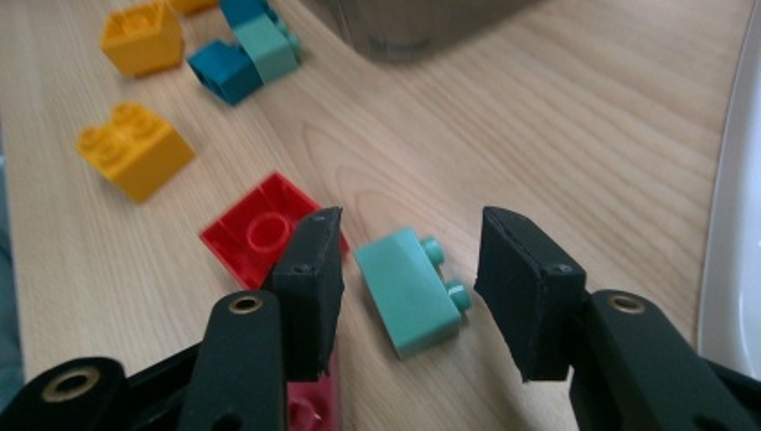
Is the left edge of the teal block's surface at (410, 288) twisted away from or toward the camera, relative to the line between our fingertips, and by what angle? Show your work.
Normal (right, down, forward): (-0.14, -0.53, -0.84)
Line between the fingertips: (1.00, 0.01, 0.01)
Result: 9 deg away from the camera

